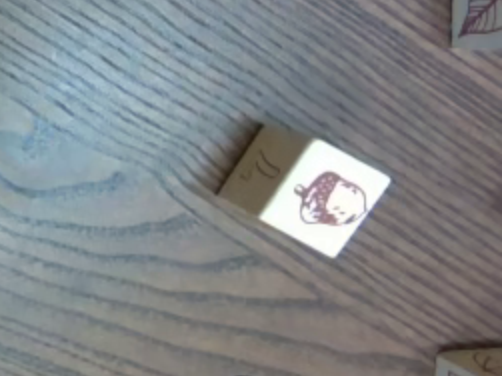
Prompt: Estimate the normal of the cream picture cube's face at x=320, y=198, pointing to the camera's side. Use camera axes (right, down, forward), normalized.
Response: (0.44, 0.25, -0.86)

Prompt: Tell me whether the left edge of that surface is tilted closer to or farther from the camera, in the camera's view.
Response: Closer to the camera.

